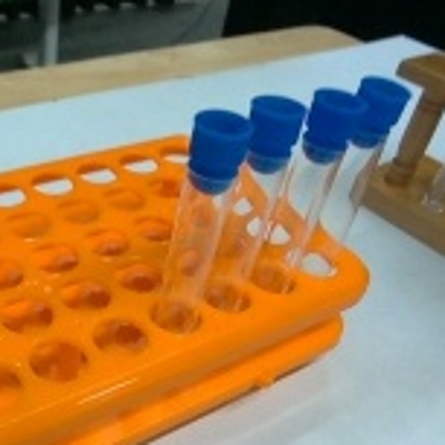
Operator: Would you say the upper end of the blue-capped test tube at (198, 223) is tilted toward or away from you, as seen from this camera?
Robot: toward
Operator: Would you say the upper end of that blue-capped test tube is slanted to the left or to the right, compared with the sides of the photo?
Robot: right
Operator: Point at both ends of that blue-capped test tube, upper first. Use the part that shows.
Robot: (225, 112) and (172, 331)
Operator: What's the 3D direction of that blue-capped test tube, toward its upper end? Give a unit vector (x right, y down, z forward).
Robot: (0.21, -0.77, -0.61)
